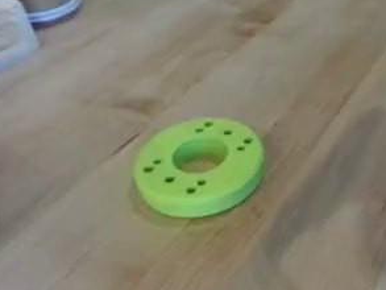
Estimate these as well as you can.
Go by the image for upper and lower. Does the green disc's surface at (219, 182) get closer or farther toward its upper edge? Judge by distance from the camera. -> Farther
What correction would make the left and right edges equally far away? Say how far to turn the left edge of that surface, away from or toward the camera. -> Turn it toward the camera by 11°
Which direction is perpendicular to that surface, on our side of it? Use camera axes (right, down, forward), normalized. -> x=-0.16, y=-0.73, z=-0.66
